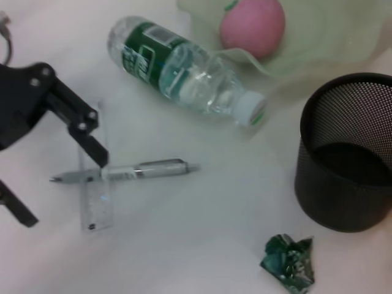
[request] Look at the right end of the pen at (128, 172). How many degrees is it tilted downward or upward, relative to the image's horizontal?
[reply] Upward by 5 degrees.
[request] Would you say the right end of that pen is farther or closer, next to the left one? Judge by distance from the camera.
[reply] Closer.
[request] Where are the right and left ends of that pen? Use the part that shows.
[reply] (199, 165) and (49, 179)
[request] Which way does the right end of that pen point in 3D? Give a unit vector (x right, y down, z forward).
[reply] [0.98, -0.10, -0.16]
